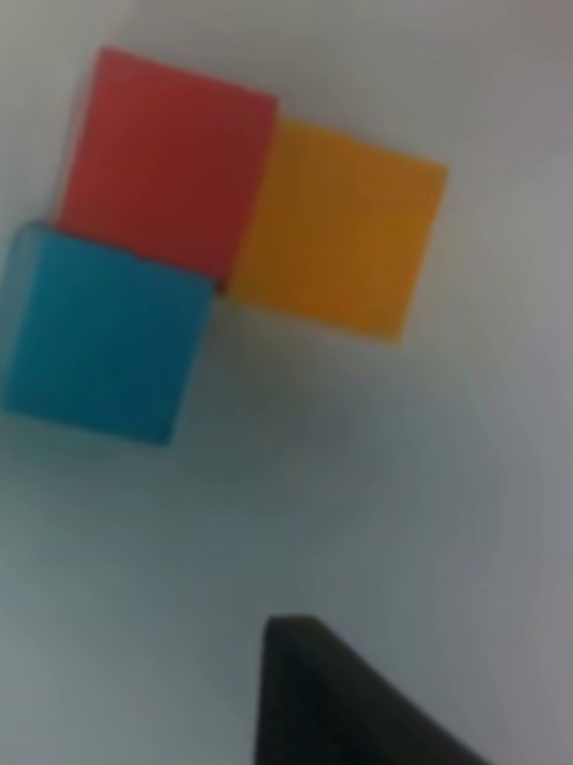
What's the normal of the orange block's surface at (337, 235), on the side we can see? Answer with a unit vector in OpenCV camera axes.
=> (0.29, 0.11, -0.95)
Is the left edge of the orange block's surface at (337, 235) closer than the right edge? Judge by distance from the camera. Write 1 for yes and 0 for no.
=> 1
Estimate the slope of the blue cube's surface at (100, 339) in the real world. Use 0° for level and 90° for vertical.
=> 2 degrees
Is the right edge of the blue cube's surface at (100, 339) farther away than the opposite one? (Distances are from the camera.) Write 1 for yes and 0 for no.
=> 1
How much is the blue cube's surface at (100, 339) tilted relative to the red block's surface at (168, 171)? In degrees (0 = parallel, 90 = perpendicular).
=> 3 degrees
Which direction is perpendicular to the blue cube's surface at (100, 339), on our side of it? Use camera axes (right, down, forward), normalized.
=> (0.33, 0.14, -0.93)
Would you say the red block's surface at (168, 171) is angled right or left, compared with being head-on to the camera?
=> right
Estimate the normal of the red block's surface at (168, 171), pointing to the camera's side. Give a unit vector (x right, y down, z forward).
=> (0.30, 0.10, -0.95)
